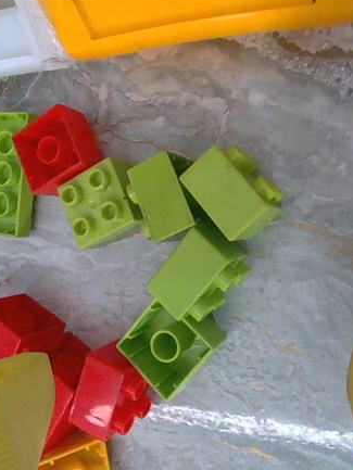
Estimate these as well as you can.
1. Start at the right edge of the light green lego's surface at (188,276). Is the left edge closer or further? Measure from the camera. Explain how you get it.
Normal (right, down, forward): (-0.39, 0.01, -0.92)
Result: further
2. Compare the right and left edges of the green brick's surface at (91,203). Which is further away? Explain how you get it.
Normal (right, down, forward): (-0.40, 0.01, -0.92)
Result: left
